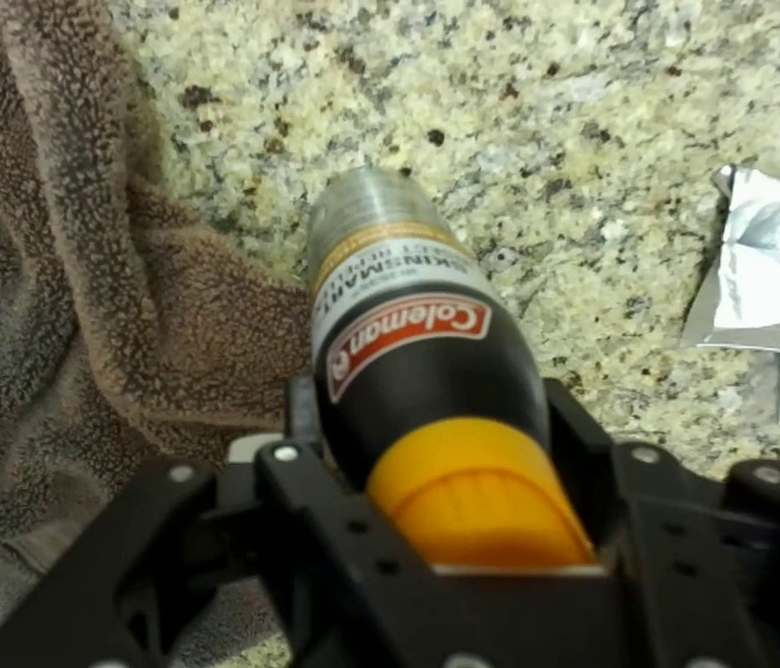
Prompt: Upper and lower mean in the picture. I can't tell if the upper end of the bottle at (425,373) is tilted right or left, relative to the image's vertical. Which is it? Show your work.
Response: Ends: upper (347,171); lower (508,591)
Result: left

